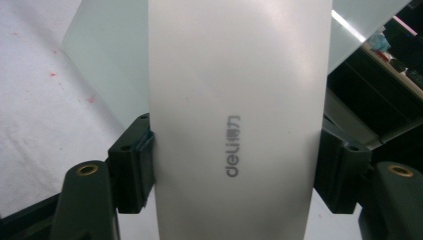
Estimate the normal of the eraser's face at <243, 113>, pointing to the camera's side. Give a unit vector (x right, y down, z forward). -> [-0.06, 0.19, -0.98]
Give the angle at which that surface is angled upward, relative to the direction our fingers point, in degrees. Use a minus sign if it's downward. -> 7
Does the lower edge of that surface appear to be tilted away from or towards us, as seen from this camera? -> Away from us
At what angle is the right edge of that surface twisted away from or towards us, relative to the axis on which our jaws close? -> Towards us by 4°
